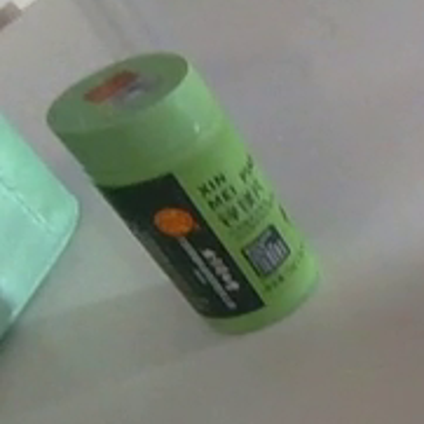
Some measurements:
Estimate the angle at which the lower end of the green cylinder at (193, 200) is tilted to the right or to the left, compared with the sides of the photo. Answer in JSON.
{"direction": "right", "degrees": 36}
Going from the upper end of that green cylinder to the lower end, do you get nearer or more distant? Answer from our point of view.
More distant
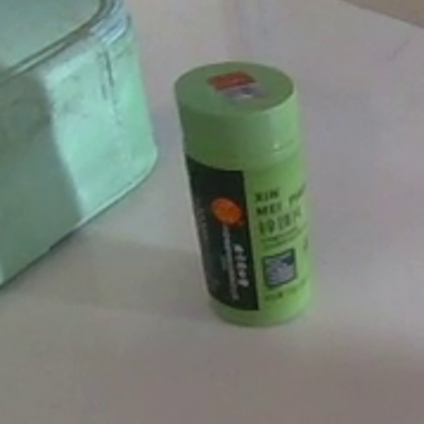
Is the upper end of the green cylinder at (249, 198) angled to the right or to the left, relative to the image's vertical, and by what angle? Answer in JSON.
{"direction": "left", "degrees": 8}
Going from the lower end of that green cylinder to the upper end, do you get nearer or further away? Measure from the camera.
Nearer
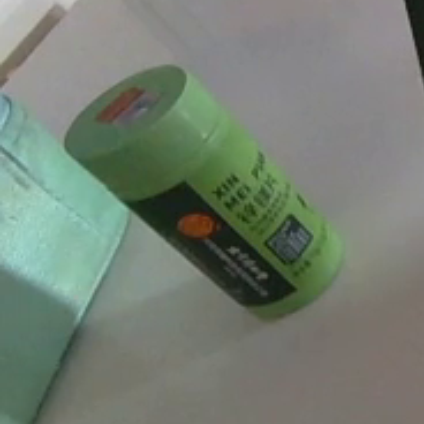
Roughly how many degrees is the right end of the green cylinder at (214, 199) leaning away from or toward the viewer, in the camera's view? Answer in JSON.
{"direction": "away", "degrees": 28}
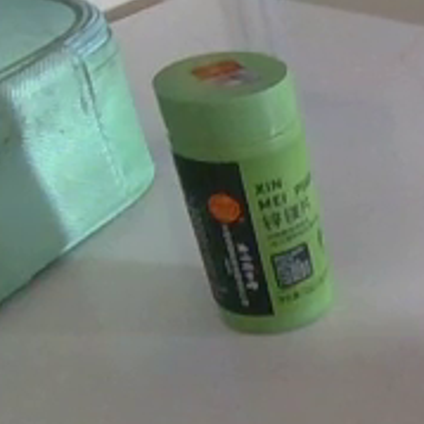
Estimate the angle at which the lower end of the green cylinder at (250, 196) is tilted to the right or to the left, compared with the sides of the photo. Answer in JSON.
{"direction": "right", "degrees": 13}
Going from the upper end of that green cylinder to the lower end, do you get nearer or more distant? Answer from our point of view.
More distant
